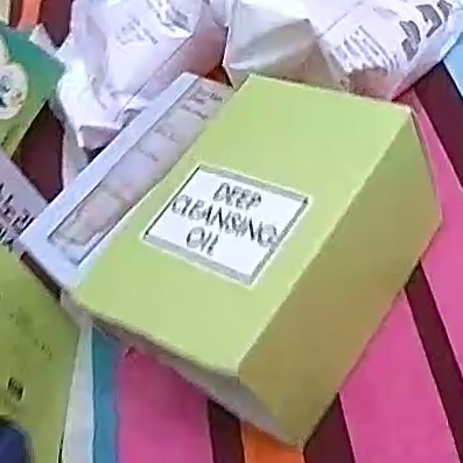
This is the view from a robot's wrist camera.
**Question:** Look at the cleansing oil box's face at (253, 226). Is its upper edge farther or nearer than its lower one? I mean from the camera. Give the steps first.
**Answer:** Normal (right, down, forward): (-0.35, -0.58, -0.74)
Result: Farther.

